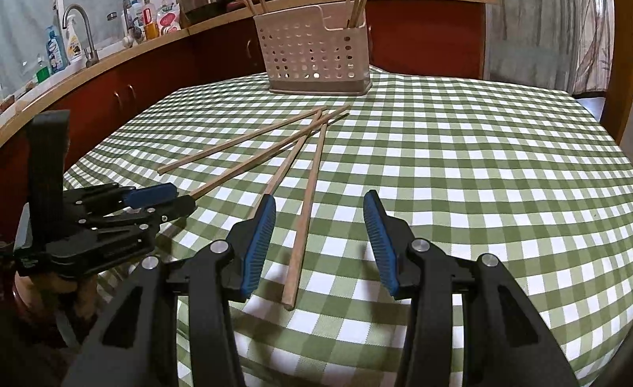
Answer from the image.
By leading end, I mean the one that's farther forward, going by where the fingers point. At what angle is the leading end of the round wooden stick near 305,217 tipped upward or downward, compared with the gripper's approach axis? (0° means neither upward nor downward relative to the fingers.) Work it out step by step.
Ends: upper 324,123; lower 286,309
Axis, lower to upper (right, down, forward): [0.12, -0.69, 0.71]
Fingers: [0.01, -0.46, 0.89]
Result: up by 17°
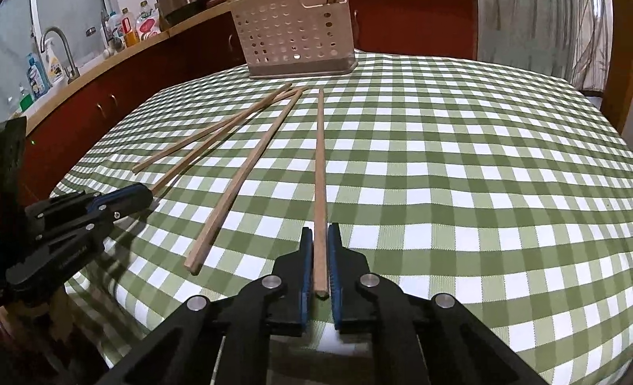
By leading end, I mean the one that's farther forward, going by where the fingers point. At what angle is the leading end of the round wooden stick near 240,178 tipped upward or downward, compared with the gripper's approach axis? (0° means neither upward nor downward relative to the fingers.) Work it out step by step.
Ends: upper 301,89; lower 187,271
Axis, lower to upper (right, down, forward): [0.22, -0.71, 0.66]
Fingers: [0.01, -0.33, 0.95]
Result: up by 28°
